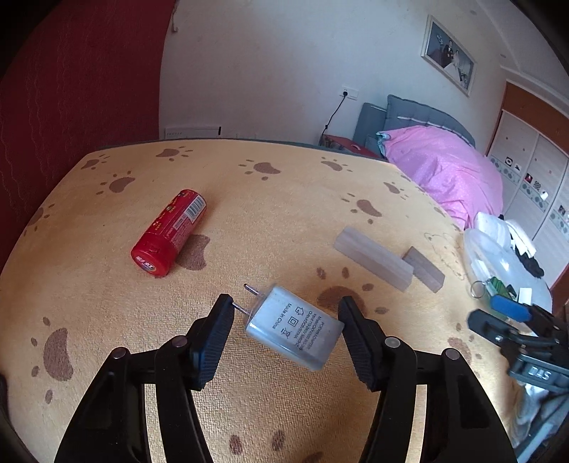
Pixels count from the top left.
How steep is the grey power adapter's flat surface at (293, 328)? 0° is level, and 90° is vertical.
12 deg
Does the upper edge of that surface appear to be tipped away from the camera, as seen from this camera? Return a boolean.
true
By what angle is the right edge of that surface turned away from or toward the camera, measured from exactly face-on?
8 deg away from the camera
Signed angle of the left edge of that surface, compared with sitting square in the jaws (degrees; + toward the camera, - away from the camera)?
4
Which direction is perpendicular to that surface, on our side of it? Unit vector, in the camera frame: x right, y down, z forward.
(0.09, -0.64, -0.77)
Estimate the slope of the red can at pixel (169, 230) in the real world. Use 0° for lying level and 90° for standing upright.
2 deg
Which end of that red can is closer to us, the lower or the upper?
the lower end
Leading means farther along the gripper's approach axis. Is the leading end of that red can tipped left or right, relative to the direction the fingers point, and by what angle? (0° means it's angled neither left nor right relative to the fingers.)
8 deg right
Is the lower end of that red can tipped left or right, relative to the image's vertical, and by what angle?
35 deg left
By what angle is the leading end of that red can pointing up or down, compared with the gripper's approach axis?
28 deg up
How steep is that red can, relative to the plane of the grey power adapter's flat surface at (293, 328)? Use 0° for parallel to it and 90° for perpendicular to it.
9 deg
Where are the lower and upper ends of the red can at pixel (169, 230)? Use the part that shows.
(144, 270) and (198, 192)
